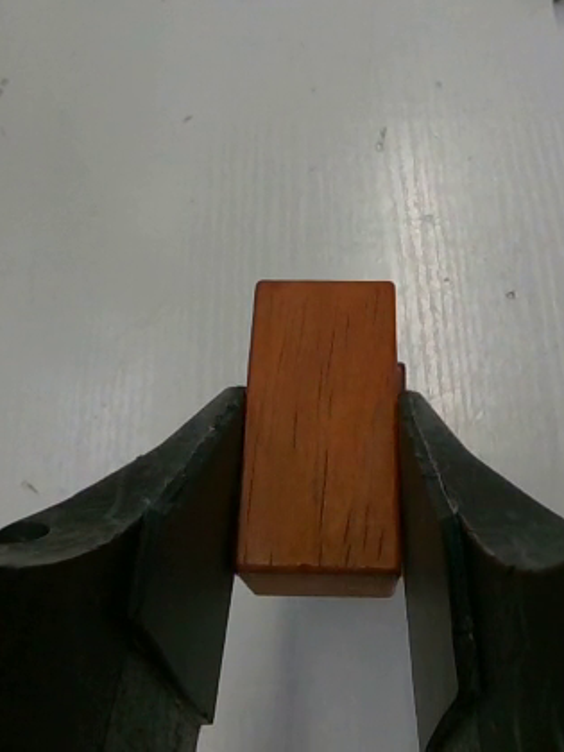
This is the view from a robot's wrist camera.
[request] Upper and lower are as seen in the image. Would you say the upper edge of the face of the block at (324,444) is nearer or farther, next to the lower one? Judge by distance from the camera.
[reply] farther
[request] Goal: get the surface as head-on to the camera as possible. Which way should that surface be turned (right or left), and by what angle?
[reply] turn it right by 3°
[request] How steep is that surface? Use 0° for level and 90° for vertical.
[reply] 14°
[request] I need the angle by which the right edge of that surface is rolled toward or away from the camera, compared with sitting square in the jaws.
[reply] 0°
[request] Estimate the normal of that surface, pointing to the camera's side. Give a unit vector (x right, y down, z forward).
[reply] x=-0.10, y=-0.41, z=-0.91
